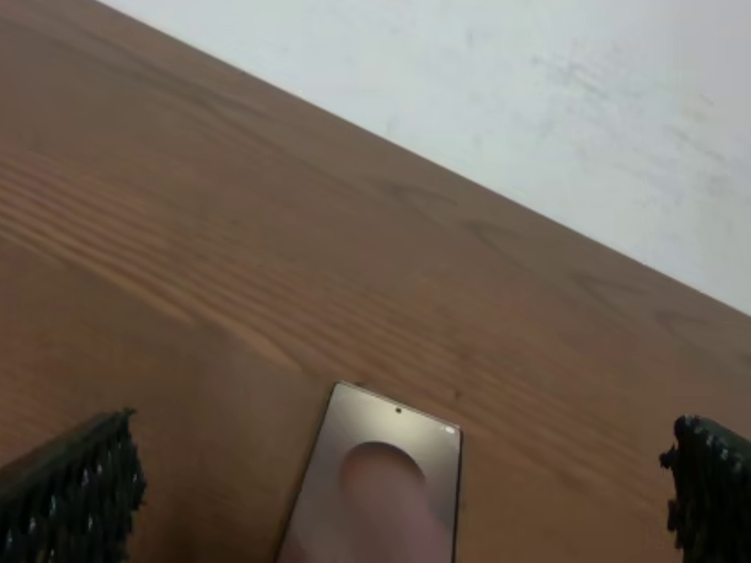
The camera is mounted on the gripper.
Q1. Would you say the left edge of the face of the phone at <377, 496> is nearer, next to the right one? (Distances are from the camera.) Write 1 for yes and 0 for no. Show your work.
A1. Normal (right, down, forward): [0.37, -0.72, -0.59]
Result: 1

